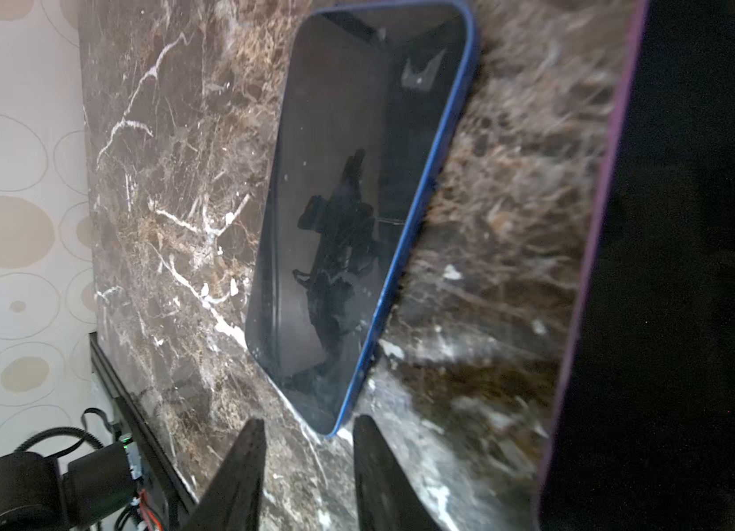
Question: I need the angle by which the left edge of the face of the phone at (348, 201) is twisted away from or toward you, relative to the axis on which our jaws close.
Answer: Away from me by 46°

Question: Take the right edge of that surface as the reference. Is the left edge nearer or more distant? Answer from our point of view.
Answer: More distant

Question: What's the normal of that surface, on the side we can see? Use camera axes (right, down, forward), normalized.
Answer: (-0.57, 0.08, -0.82)

